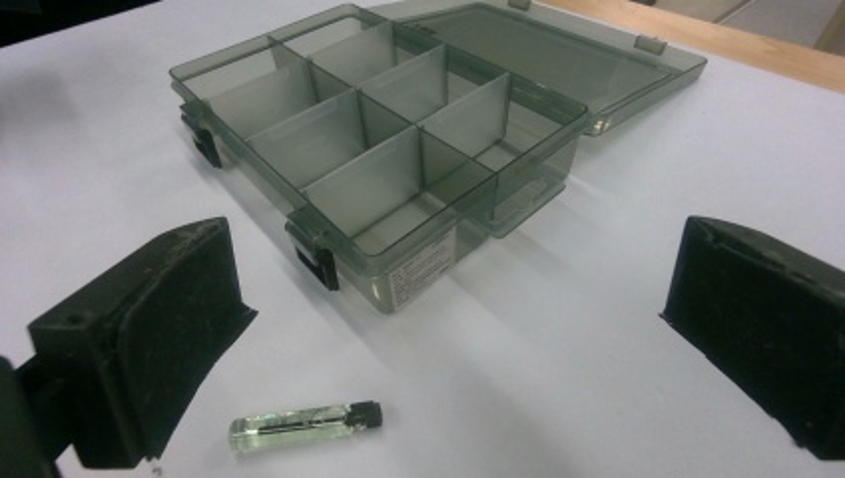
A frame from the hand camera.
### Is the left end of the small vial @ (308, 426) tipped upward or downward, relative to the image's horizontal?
Down

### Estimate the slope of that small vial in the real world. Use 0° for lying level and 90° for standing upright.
4 degrees

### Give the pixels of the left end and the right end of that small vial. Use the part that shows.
(230, 438) and (380, 414)

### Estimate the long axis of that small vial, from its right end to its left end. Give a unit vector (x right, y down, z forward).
[-0.98, 0.18, 0.03]

